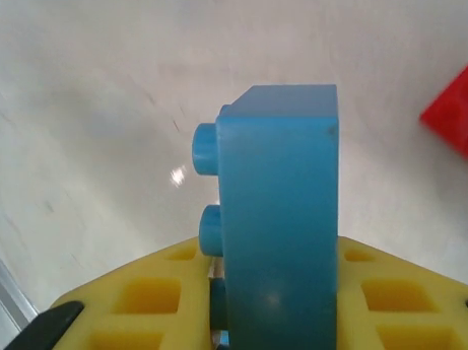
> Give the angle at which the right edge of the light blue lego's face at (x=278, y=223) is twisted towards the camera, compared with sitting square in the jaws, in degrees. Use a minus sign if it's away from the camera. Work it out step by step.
Normal (right, down, forward): x=-0.20, y=0.32, z=-0.92
Line between the fingertips: x=1.00, y=0.00, z=-0.09
Result: 7
